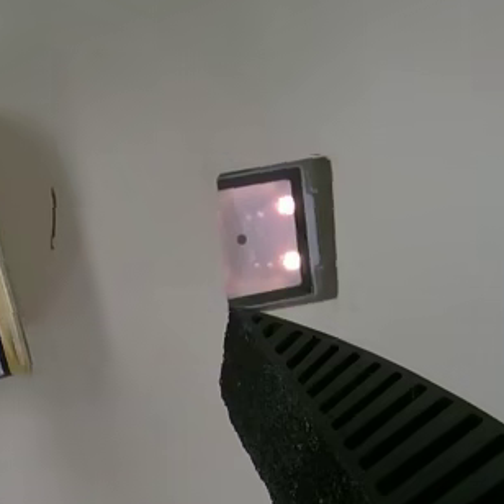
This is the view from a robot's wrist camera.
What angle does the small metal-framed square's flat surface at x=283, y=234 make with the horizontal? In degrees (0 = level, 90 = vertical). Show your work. Normal (right, down, forward): [0.43, 0.09, -0.90]
Up: [0.43, 0.09, -0.90]
Result: 0 degrees.
